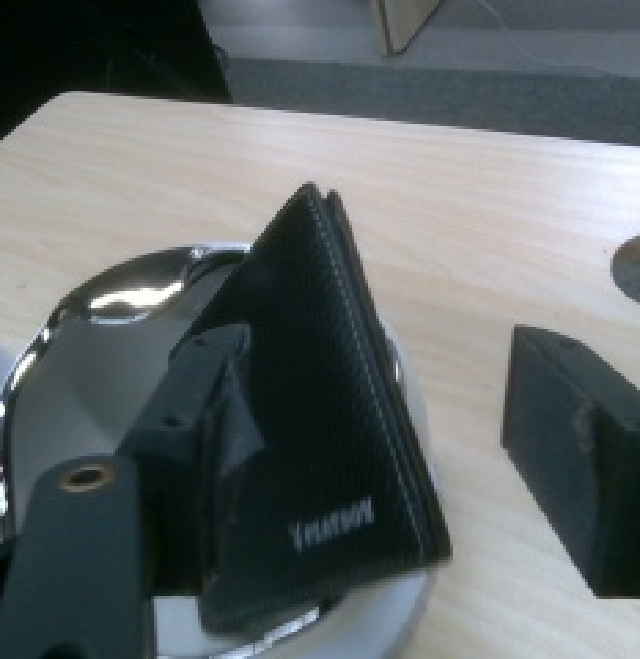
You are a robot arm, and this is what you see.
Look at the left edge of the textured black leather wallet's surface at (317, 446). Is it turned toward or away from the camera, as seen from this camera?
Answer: away
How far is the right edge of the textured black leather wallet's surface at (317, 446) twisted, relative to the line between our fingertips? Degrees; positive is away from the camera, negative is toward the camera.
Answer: -42
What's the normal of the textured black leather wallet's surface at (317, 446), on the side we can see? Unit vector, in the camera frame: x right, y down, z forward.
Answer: x=-0.66, y=-0.07, z=-0.74
